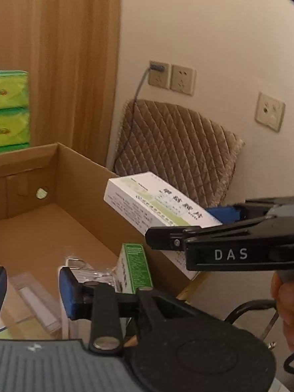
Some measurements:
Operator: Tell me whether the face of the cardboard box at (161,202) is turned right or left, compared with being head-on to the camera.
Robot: right
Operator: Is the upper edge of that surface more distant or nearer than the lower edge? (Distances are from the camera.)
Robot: more distant
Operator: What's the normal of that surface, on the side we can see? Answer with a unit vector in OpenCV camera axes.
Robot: [0.30, -0.82, -0.48]
